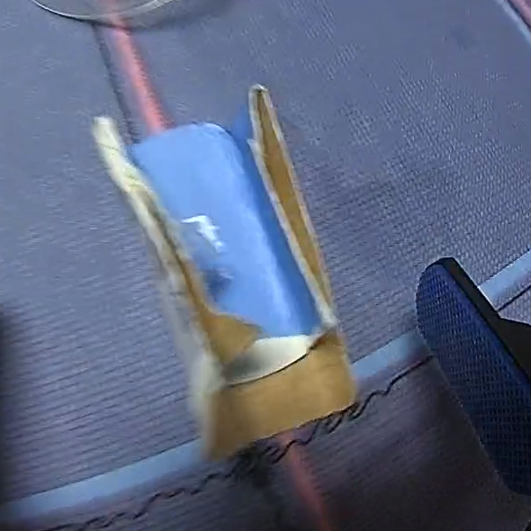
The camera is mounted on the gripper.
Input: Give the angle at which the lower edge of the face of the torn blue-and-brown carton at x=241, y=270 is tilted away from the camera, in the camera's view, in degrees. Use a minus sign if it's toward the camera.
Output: -16
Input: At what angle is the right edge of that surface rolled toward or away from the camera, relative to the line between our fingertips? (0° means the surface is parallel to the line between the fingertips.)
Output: 0°
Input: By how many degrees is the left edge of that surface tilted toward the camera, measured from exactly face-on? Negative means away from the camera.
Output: 6
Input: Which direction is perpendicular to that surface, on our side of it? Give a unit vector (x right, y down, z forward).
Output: x=0.14, y=-0.29, z=-0.95
